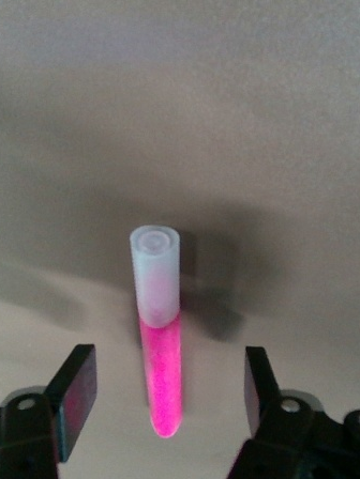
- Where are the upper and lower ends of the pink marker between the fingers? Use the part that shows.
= (152, 225) and (167, 437)
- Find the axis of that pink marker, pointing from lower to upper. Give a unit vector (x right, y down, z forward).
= x=-0.01, y=-0.74, z=-0.67
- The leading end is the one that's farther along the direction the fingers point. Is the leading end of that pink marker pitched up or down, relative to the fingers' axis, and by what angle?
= 55 degrees down.
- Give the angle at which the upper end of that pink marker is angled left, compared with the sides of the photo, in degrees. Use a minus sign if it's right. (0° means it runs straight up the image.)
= 4
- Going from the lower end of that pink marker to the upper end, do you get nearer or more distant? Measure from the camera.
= Nearer.
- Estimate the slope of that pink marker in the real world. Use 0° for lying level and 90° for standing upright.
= 0 degrees.
